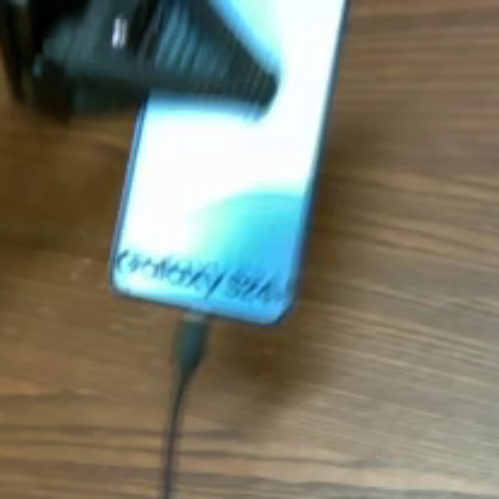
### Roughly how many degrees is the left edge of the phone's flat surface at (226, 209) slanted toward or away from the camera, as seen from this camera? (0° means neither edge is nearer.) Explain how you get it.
Normal (right, down, forward): [0.08, -0.10, -0.99]
Result: Toward by 3 degrees

